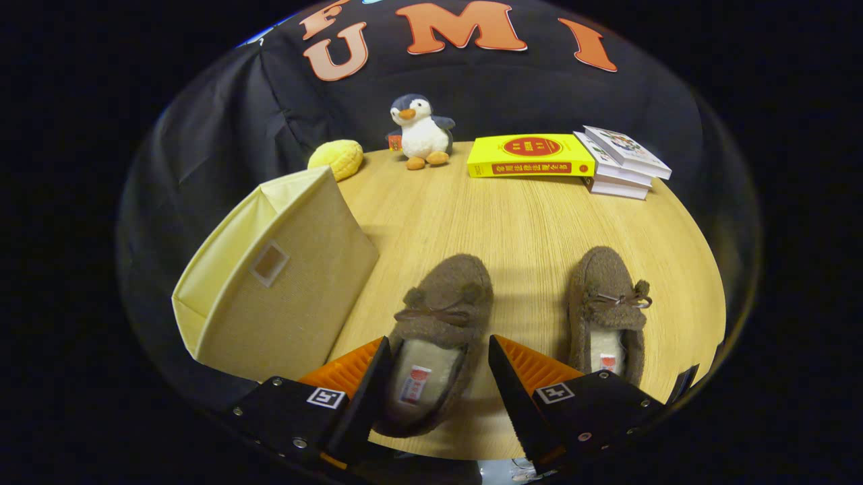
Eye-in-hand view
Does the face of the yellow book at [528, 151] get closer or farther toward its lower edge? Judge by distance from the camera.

Closer

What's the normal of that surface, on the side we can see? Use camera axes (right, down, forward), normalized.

x=-0.33, y=-0.63, z=-0.70

